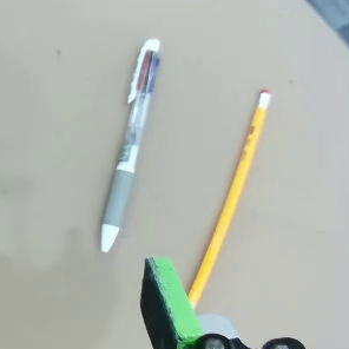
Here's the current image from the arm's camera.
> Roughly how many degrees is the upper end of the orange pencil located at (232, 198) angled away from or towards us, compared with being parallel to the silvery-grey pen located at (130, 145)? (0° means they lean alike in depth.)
Away by 5 deg
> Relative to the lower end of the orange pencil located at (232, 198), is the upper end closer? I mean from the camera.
No
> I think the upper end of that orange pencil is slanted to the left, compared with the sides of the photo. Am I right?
No
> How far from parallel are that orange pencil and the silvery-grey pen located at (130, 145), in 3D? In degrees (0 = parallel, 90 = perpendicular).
11 deg
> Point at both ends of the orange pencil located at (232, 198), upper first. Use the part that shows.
(266, 89) and (189, 304)
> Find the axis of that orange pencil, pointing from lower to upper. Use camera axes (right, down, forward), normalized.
(0.36, -0.88, 0.31)
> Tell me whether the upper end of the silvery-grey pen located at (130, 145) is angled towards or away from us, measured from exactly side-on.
Away
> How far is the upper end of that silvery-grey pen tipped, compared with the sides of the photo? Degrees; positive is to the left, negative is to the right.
-12
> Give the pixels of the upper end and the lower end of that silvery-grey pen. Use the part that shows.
(151, 38) and (104, 252)
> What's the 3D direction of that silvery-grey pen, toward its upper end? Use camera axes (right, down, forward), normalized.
(0.19, -0.95, 0.24)
